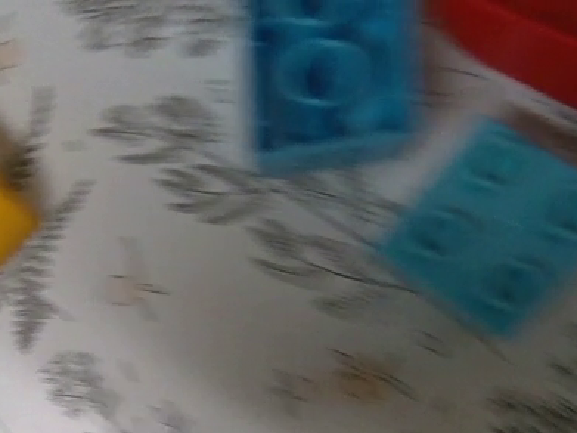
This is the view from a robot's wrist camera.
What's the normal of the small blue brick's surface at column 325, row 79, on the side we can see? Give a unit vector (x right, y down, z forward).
(-0.05, -0.16, -0.98)
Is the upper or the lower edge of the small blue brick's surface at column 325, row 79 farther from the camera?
The upper edge.
